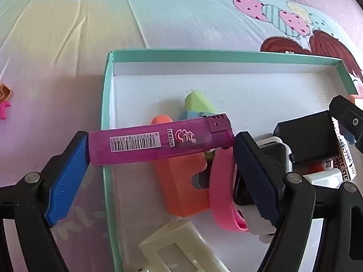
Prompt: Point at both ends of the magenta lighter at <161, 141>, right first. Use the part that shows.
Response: <232, 128> and <89, 150>

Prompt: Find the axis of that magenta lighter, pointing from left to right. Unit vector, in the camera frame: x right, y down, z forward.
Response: x=0.96, y=-0.17, z=0.21

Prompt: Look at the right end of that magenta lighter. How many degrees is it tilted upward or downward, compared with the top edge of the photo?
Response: up by 9°

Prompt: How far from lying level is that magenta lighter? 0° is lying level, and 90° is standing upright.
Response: 6°

